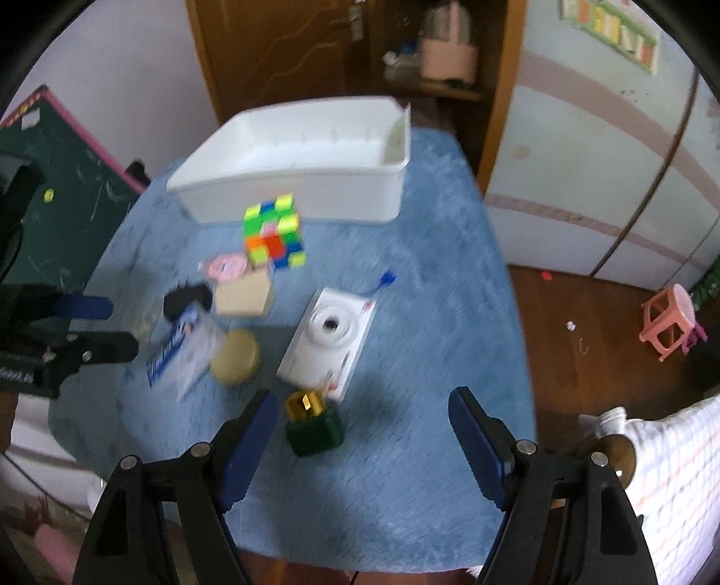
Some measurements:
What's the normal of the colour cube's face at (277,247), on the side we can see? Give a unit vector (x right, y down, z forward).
x=0.22, y=0.79, z=-0.58
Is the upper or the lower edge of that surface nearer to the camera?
the upper edge
